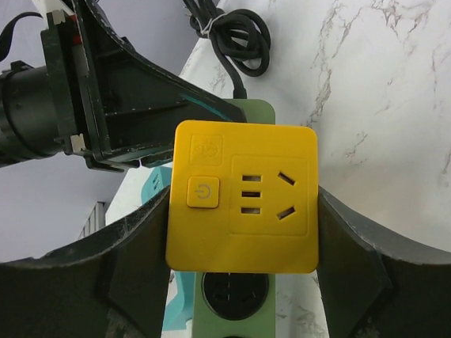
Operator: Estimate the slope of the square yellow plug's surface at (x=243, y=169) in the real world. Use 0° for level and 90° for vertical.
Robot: 53 deg
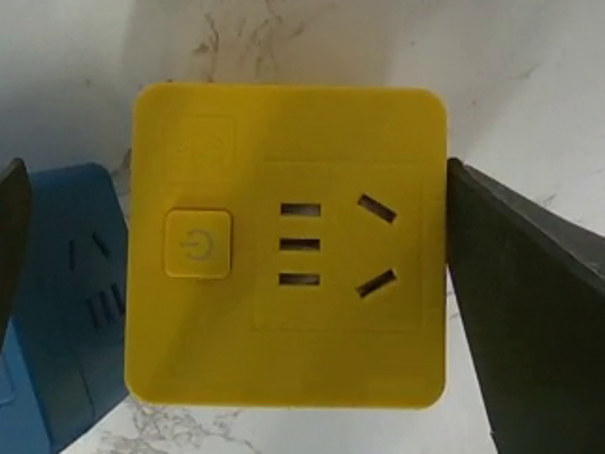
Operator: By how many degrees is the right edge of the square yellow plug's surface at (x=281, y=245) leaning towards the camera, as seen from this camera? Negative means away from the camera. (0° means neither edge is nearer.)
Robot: -4
